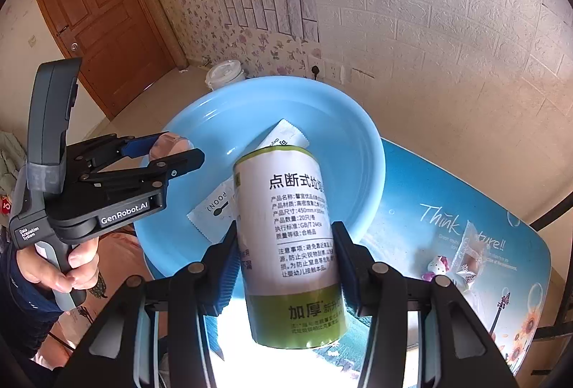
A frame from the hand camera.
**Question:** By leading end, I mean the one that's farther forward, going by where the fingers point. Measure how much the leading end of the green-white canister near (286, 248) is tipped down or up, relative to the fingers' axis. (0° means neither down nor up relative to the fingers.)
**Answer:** 50 deg up.

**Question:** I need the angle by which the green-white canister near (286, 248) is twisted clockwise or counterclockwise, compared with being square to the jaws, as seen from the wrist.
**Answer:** 8 deg counterclockwise.

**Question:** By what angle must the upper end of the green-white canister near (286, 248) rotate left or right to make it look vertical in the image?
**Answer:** Turn it 6 deg right.

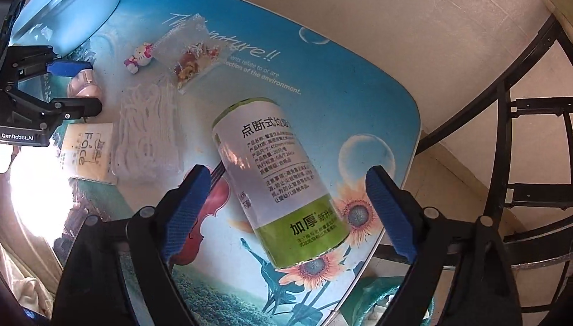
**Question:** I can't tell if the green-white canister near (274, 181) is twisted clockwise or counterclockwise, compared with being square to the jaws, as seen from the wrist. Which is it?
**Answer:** Counterclockwise.

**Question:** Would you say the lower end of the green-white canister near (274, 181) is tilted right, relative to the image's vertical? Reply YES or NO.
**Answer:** YES

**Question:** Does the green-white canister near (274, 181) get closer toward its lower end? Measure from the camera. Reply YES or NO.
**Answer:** YES

